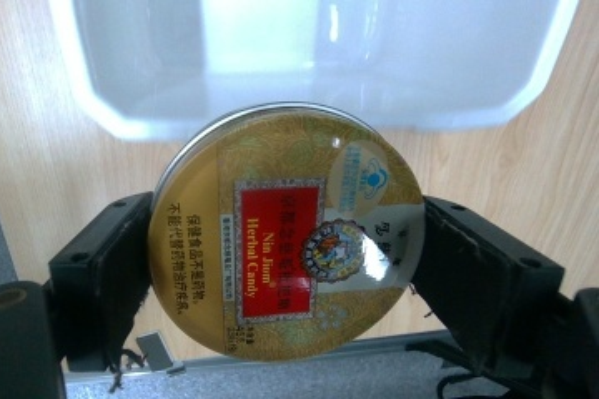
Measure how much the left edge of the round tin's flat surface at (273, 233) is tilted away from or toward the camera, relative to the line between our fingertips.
5 degrees toward

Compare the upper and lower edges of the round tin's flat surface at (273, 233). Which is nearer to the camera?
Upper

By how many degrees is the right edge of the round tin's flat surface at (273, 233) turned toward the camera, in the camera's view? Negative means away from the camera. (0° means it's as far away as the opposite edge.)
-10

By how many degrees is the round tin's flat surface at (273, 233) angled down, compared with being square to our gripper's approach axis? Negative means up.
1

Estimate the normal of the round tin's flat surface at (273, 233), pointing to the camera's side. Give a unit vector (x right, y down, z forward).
x=0.23, y=0.33, z=-0.92

